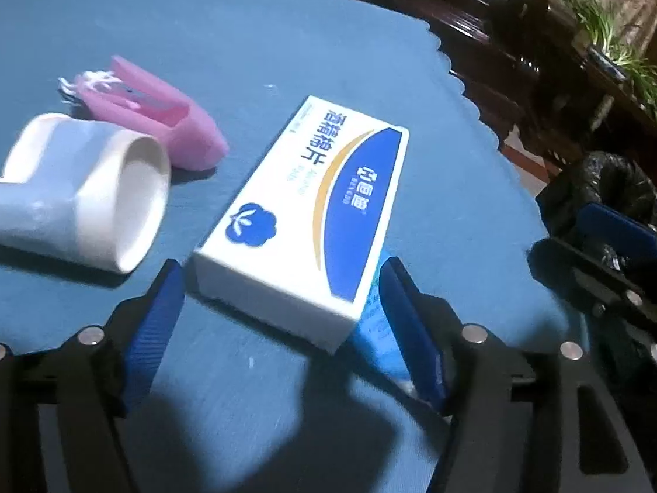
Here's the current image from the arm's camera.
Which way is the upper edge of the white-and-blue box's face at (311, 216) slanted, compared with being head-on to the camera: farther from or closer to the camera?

Farther.

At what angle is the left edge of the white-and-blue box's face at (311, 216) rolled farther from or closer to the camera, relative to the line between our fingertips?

6° closer.

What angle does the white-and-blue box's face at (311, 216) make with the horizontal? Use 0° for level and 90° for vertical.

7°.

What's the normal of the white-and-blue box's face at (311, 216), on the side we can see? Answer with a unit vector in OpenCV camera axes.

[0.22, -0.55, -0.81]

